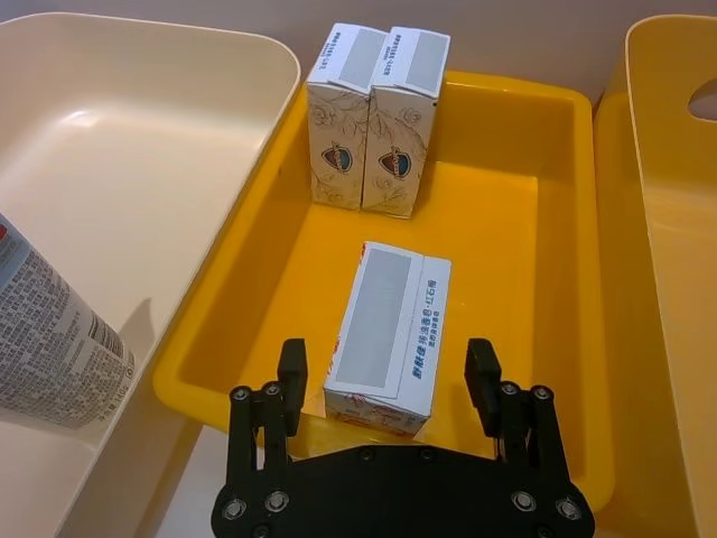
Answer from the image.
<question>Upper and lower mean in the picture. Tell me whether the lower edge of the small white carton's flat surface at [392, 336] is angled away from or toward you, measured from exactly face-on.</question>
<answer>toward me</answer>
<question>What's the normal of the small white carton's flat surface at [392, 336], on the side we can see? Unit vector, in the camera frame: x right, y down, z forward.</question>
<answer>x=0.04, y=-0.52, z=-0.86</answer>
